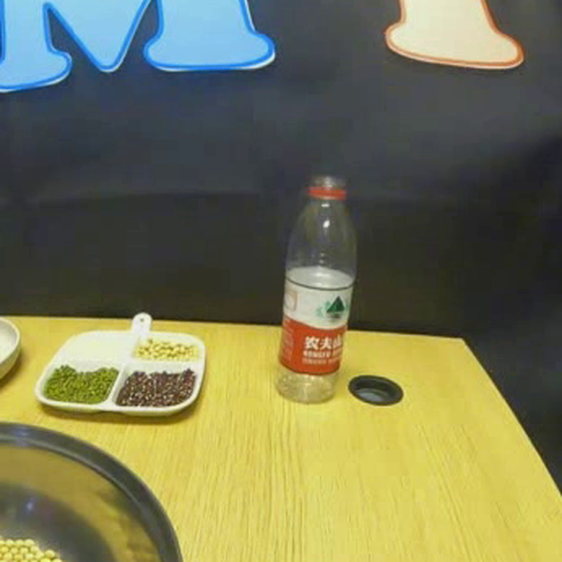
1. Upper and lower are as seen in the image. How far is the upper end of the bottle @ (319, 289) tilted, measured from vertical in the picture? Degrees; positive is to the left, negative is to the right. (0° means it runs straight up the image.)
-4
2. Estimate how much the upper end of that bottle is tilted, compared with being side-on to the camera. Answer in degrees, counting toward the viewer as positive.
9
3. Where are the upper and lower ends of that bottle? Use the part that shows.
(324, 176) and (306, 402)
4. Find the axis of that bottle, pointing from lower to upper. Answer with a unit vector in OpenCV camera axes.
[0.06, -0.99, -0.14]
